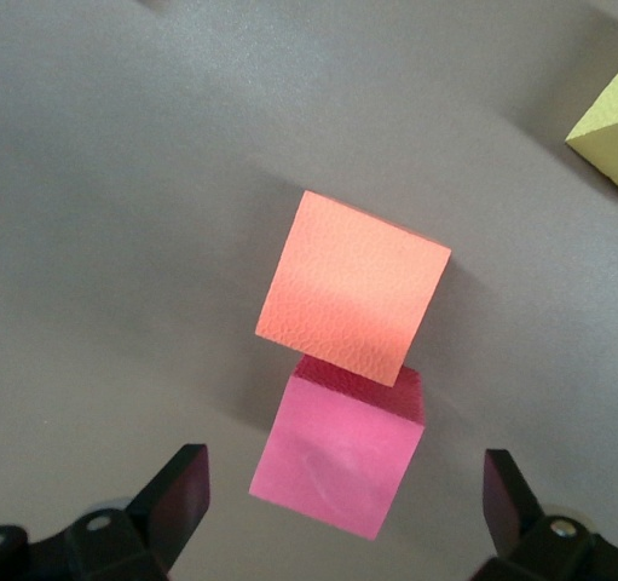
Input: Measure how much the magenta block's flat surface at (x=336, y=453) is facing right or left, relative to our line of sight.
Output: left by 7 degrees
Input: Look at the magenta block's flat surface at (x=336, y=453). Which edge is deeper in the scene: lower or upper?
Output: lower
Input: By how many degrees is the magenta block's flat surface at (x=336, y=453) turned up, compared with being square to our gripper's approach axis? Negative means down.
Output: -6
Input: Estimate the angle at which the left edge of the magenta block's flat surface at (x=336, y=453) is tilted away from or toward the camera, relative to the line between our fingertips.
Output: away by 2 degrees
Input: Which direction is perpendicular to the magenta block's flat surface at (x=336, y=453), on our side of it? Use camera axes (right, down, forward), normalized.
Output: (-0.18, 0.17, -0.97)
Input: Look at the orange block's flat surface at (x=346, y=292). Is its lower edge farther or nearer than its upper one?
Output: farther
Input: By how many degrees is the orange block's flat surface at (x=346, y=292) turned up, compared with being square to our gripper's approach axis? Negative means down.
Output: -6
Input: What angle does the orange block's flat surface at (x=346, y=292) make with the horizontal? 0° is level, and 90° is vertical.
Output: 0 degrees
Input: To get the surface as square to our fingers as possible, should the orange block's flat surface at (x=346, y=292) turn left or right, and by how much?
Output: turn it right by 3 degrees
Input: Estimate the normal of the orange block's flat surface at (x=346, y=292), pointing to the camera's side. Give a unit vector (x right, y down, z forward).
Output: (-0.19, 0.17, -0.97)
